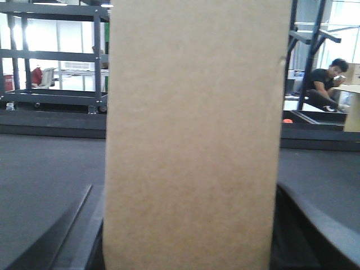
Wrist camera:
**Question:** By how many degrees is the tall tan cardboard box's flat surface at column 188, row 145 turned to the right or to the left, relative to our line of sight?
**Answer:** right by 4 degrees

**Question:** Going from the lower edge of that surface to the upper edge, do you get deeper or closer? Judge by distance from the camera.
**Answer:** closer

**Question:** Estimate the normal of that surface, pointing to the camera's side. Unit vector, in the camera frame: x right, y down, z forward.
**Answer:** (0.04, 0.12, -0.99)

